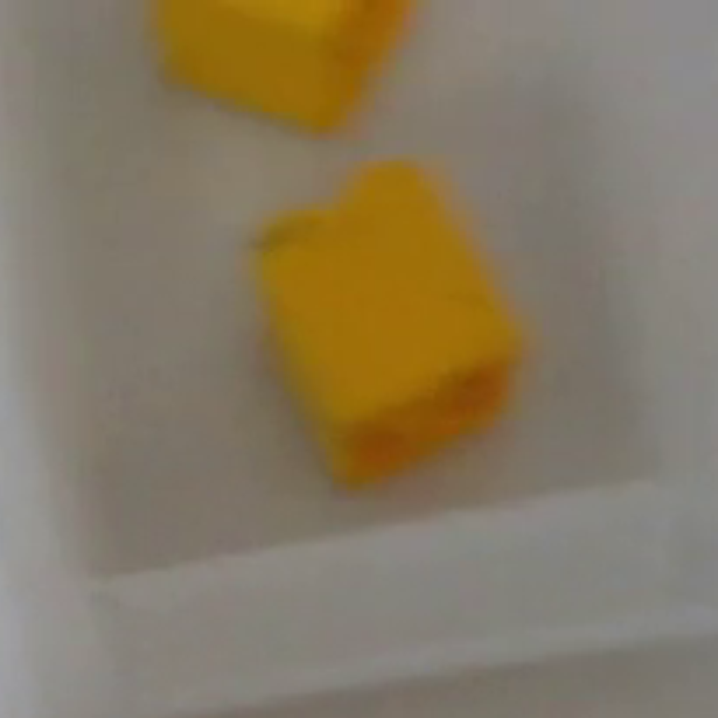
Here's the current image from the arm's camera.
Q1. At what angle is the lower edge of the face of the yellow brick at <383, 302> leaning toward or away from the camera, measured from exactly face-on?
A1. 26 degrees toward.

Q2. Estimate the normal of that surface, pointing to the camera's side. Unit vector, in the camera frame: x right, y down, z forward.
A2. (-0.02, -0.40, -0.92)

